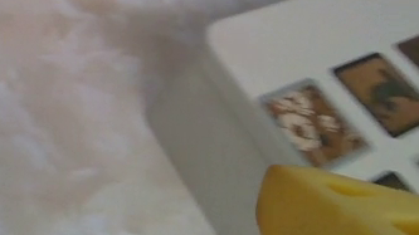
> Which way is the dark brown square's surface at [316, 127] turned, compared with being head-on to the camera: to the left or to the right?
right
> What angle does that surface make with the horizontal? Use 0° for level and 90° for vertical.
0°
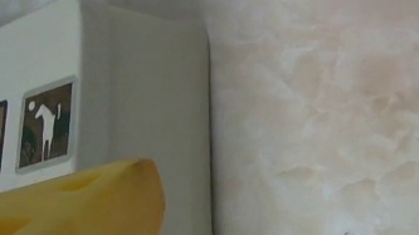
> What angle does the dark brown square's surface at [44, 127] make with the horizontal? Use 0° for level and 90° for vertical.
1°
